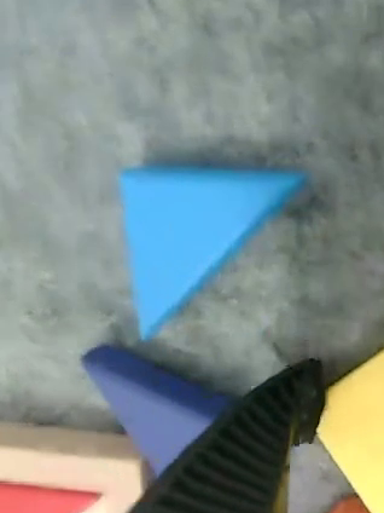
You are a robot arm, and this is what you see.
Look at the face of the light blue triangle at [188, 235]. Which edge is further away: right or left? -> The left edge.
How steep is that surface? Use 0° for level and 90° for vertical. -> 3°.
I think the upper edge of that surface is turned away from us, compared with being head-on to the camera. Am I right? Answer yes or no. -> No.
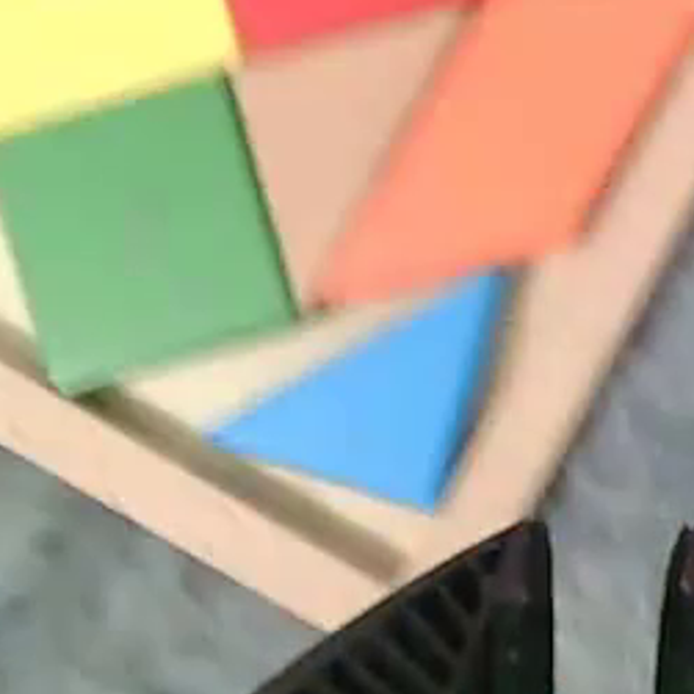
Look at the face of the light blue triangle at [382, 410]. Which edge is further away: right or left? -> The left edge.
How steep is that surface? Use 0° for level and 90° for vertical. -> 4°.
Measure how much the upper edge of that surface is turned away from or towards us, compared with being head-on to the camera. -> 2° towards us.
